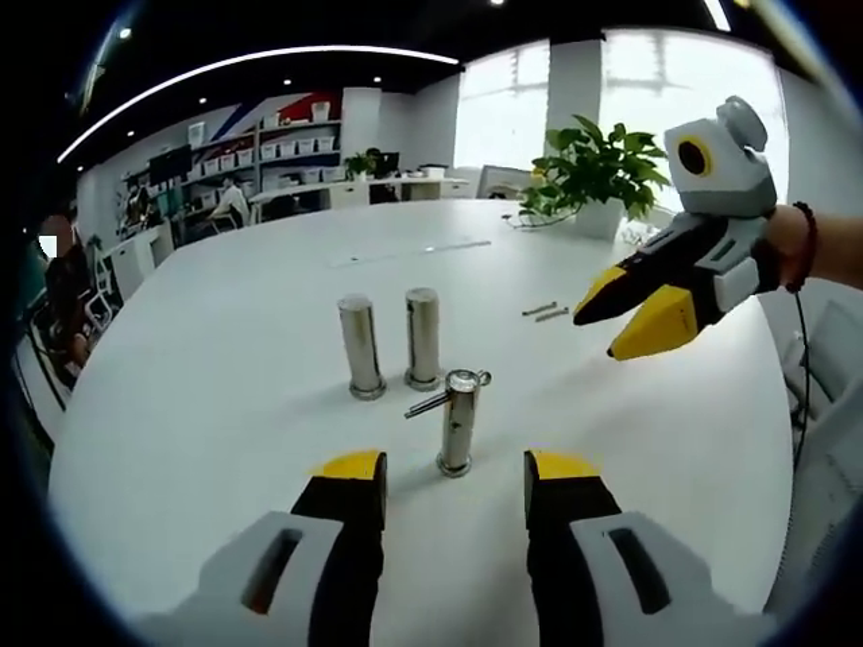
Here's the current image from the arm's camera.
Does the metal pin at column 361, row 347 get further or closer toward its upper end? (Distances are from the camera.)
Closer.
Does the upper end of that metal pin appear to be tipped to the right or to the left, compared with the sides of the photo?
Left.
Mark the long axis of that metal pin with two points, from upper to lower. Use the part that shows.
column 354, row 294 and column 369, row 400
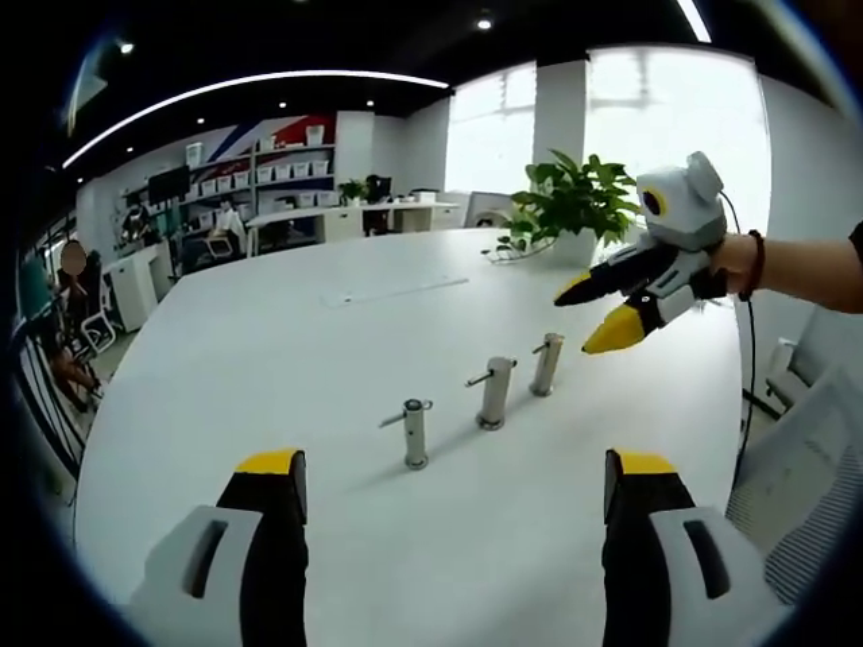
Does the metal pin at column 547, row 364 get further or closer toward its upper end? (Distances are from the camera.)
Closer.
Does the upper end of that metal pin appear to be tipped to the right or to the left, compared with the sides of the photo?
Right.
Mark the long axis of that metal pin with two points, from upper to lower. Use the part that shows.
column 554, row 333 and column 539, row 396
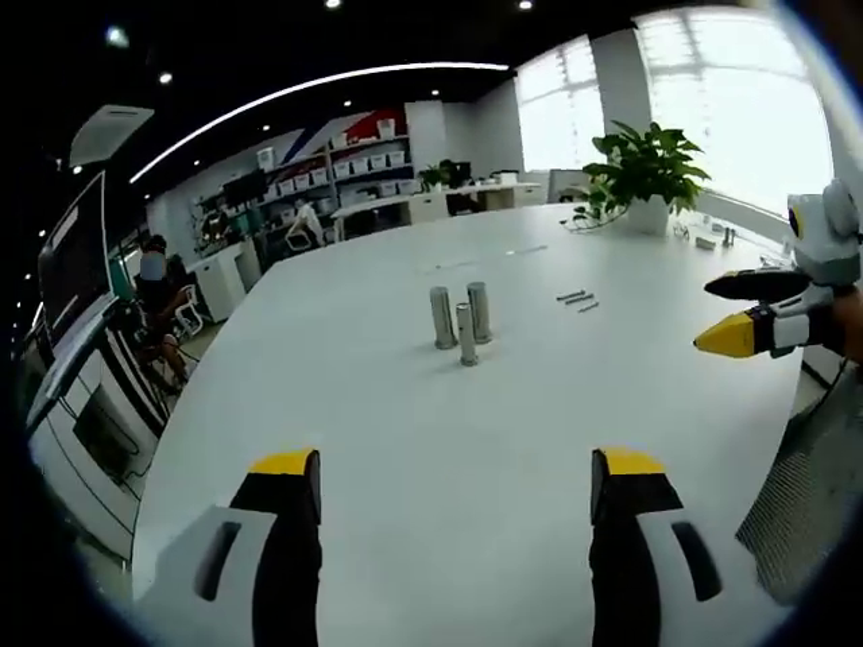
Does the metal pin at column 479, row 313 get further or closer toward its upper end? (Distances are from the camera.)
Closer.
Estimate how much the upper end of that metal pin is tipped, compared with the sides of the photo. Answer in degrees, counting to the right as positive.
-7
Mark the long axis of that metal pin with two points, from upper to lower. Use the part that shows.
column 475, row 281 and column 483, row 344
